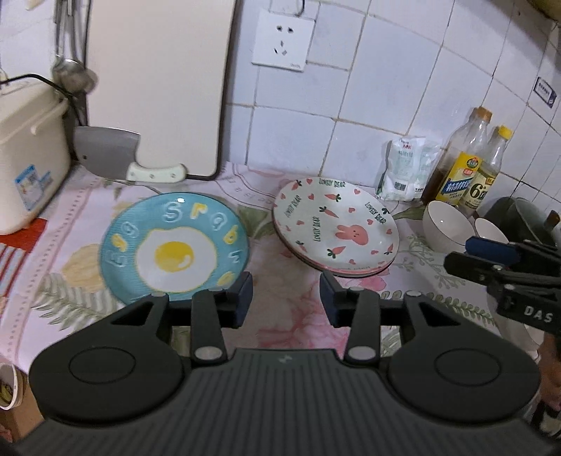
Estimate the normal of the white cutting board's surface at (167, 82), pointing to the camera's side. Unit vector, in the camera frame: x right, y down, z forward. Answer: [0.03, 0.62, -0.78]
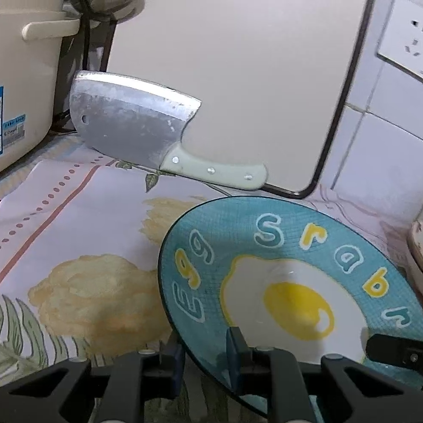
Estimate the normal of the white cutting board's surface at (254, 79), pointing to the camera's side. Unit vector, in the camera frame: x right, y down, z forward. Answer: [-0.12, 0.35, -0.93]
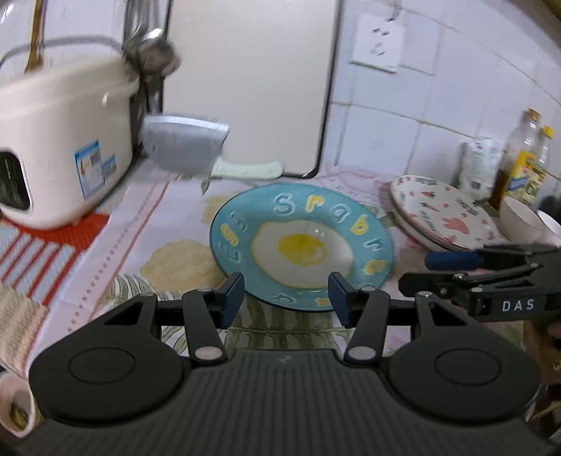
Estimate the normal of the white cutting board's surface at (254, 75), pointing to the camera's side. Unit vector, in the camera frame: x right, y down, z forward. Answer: [-0.02, 0.51, -0.86]
